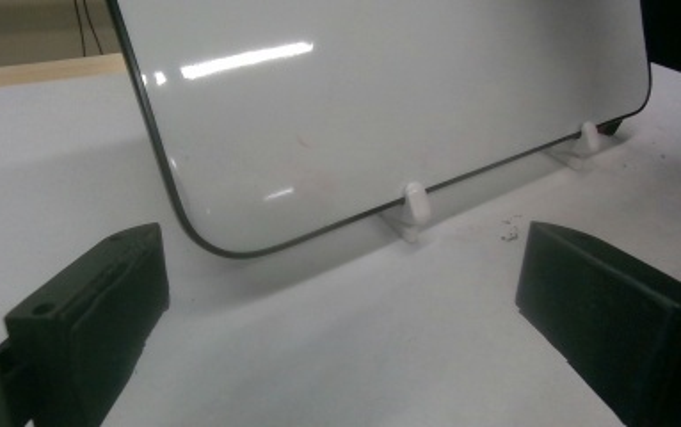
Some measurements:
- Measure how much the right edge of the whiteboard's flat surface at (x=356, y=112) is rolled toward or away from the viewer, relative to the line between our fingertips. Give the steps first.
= Normal (right, down, forward): [0.51, 0.01, -0.86]
Line between the fingertips: [1.00, 0.00, 0.09]
Result: away from the viewer by 25 degrees
